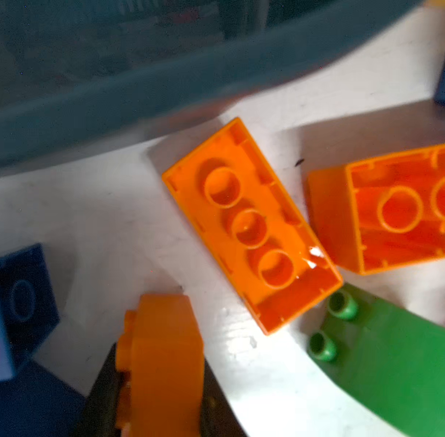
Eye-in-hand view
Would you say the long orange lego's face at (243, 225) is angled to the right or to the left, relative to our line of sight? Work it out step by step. Normal (right, down, forward): x=0.31, y=0.04, z=-0.95
Result: Right.
